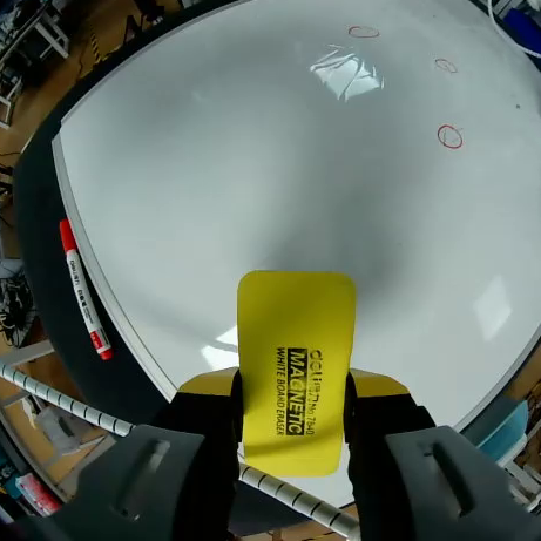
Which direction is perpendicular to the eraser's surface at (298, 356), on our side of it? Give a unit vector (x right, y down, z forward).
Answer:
[-0.11, -0.04, -0.99]
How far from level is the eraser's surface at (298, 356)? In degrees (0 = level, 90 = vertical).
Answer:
4 degrees
